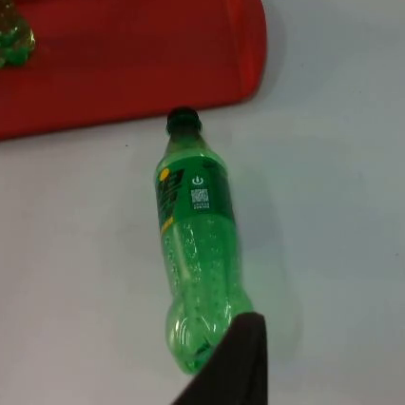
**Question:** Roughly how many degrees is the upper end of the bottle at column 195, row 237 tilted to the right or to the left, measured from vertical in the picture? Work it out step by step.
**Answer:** Ends: upper column 183, row 107; lower column 208, row 371
Result: 5° to the left

